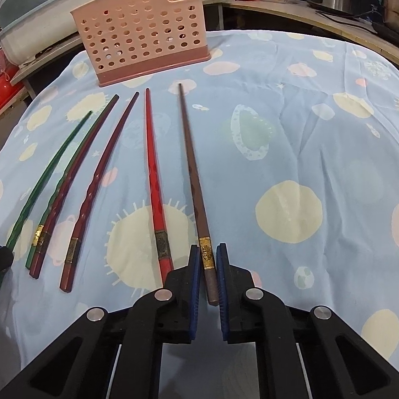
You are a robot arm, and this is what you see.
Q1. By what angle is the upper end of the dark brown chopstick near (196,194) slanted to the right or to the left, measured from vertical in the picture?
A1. Left by 9 degrees.

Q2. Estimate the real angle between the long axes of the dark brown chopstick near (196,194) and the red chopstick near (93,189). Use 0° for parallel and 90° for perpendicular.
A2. 11 degrees.

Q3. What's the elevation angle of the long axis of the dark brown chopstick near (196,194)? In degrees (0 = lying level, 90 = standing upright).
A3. 2 degrees.

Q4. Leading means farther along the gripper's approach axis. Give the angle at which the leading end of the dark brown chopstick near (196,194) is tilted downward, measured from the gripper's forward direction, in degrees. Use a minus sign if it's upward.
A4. -40

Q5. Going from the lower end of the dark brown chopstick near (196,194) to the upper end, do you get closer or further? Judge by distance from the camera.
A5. Further.

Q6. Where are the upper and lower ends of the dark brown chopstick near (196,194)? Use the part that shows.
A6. (180,83) and (215,305)

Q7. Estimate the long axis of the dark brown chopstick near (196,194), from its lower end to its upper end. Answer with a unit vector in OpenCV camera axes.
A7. (-0.14, -0.81, 0.57)

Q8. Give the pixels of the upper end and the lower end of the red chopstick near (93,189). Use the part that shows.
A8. (137,91) and (65,292)

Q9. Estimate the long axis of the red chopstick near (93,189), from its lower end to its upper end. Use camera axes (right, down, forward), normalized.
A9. (0.05, -0.83, 0.55)

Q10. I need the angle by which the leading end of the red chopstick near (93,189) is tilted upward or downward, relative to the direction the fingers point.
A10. Up by 41 degrees.

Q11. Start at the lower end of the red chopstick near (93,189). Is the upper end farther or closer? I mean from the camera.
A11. Farther.

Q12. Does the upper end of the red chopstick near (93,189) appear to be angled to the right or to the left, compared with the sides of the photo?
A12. Right.

